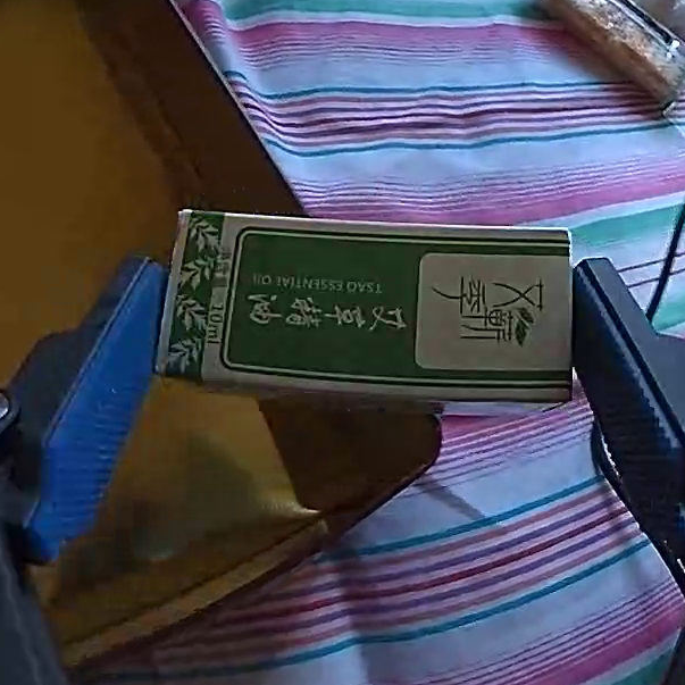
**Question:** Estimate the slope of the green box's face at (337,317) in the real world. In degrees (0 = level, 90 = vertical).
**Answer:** 22 deg

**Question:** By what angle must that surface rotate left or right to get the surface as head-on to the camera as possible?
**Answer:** turn it right by 5 deg

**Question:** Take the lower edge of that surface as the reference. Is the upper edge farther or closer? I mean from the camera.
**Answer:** farther

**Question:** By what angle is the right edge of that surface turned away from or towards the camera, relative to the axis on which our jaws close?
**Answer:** towards the camera by 4 deg

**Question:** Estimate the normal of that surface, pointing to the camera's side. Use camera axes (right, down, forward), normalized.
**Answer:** (-0.09, -0.19, -0.98)

